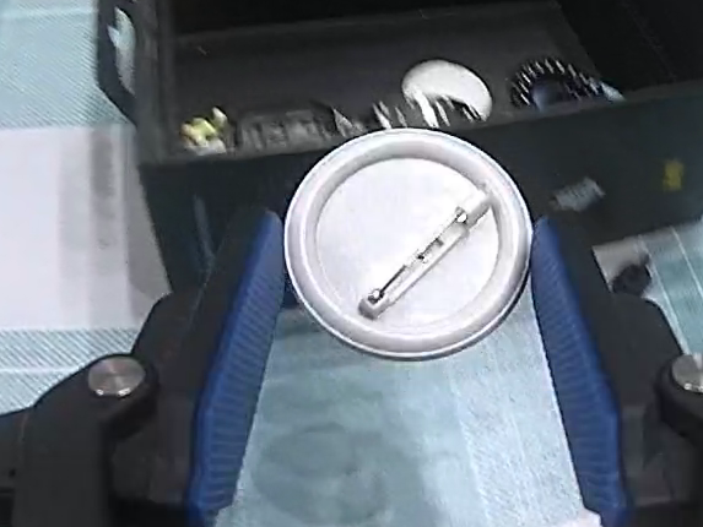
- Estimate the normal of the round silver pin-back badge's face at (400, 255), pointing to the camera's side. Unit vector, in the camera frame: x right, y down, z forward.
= x=0.02, y=-0.36, z=-0.93
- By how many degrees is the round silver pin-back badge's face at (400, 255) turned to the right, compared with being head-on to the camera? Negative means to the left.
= 5
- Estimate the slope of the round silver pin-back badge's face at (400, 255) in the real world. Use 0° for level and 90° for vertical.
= 9 degrees
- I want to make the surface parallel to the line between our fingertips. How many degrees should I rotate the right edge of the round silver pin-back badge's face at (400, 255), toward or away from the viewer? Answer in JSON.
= {"turn": "toward", "degrees": 4}
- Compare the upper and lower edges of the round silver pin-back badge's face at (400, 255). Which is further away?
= Upper
